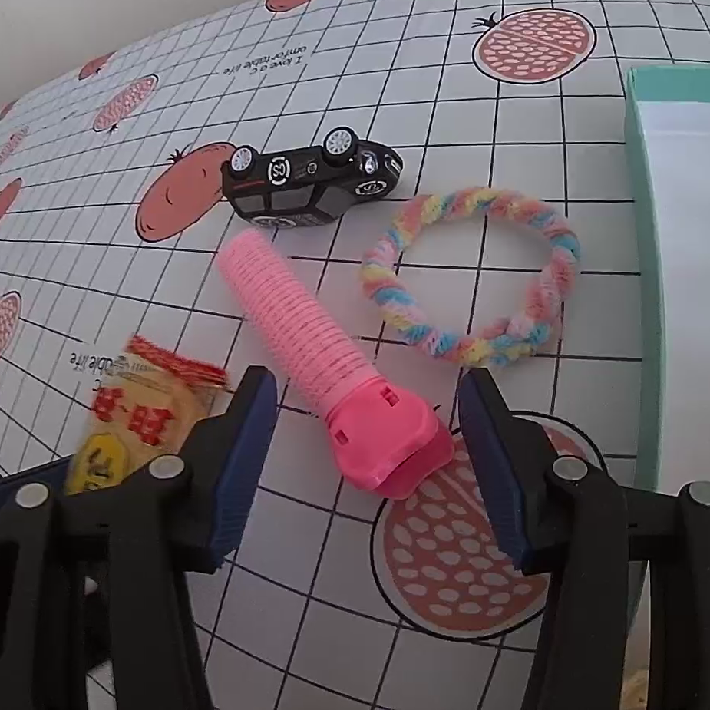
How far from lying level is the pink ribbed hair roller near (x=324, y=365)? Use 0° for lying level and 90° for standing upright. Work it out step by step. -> Ends: upper (x=233, y=237); lower (x=419, y=487)
Axis, lower to upper (right, down, forward): (-0.53, -0.64, 0.55)
Up: (-0.35, -0.34, -0.87)
Result: 4°
